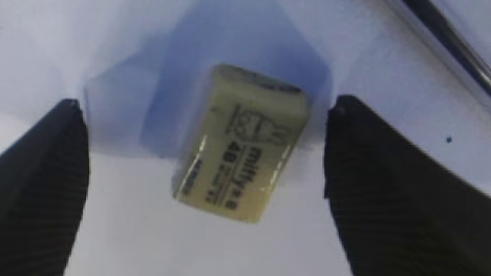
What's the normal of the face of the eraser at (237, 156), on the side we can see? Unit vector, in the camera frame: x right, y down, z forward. (0.03, 0.55, -0.84)
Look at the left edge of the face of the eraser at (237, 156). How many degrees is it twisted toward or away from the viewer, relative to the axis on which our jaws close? away by 3 degrees
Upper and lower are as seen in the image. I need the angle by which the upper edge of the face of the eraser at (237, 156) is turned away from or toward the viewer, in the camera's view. toward by 35 degrees
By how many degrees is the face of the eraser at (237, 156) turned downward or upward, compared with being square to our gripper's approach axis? up by 6 degrees
